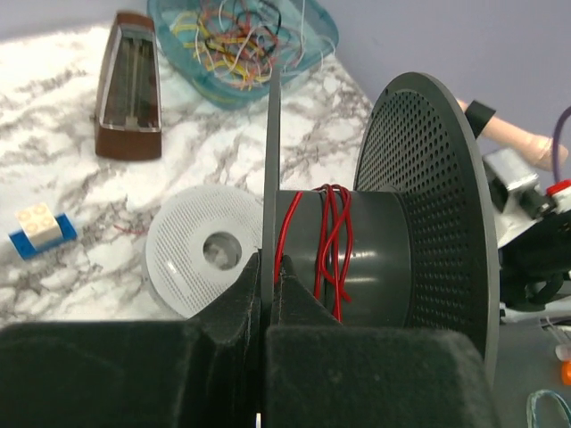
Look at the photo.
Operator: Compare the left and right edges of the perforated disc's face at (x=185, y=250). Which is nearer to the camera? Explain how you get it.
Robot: Normal (right, down, forward): [0.44, -0.34, -0.83]
Result: The left edge.
